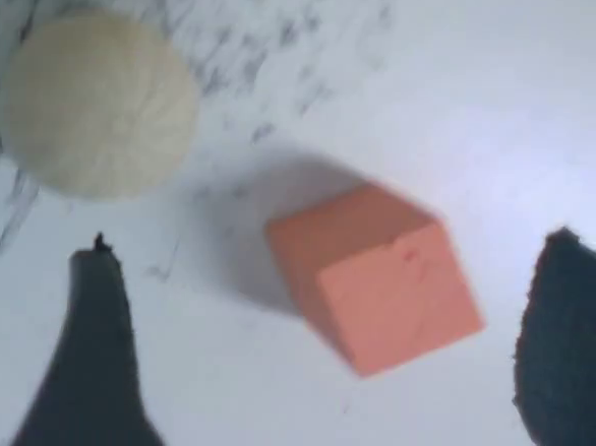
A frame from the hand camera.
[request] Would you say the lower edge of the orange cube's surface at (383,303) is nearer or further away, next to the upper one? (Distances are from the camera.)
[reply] Further away.
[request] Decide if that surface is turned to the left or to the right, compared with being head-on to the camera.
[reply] To the right.
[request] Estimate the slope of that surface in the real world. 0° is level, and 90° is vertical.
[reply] 3°.
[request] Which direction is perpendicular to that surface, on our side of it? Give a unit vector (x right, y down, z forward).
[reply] [0.42, 0.25, -0.87]
